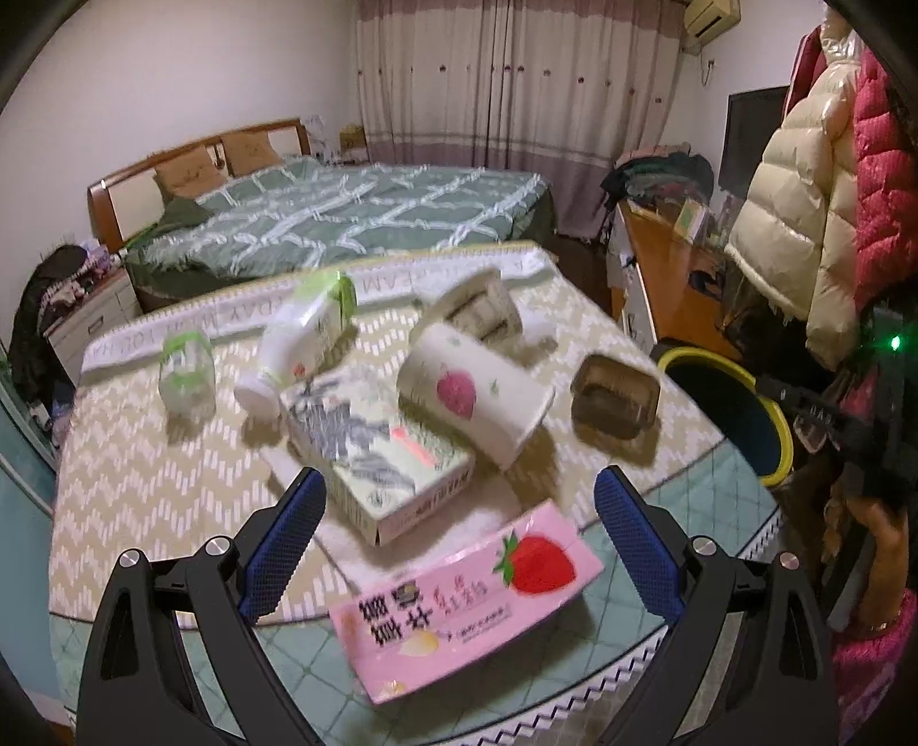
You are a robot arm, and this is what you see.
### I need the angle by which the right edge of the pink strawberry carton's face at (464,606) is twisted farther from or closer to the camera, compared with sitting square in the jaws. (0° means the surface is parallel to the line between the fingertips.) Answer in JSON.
{"direction": "farther", "degrees": 2}

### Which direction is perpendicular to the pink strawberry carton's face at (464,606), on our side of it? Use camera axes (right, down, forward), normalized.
x=0.05, y=-0.72, z=-0.70

